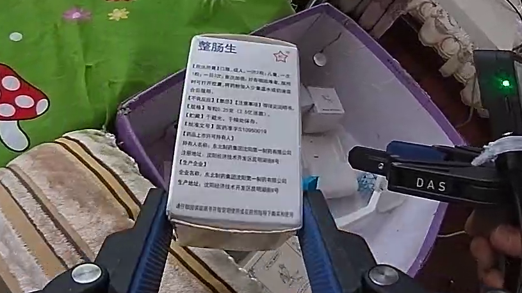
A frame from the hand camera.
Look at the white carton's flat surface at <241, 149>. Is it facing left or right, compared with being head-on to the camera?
Right
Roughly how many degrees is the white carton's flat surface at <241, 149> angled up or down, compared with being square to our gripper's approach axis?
44° up
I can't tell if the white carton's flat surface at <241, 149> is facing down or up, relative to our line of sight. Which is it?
Up
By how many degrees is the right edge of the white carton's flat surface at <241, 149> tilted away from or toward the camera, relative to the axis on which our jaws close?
7° away from the camera
